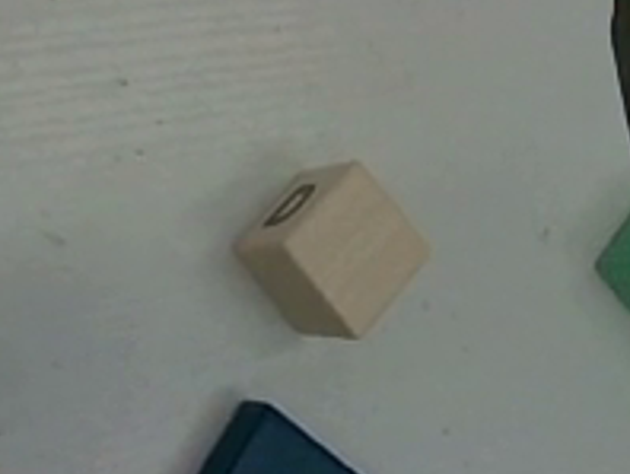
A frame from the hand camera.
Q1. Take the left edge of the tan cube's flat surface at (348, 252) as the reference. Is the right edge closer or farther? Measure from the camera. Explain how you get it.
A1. Normal (right, down, forward): x=0.40, y=-0.02, z=-0.92
Result: Farther.

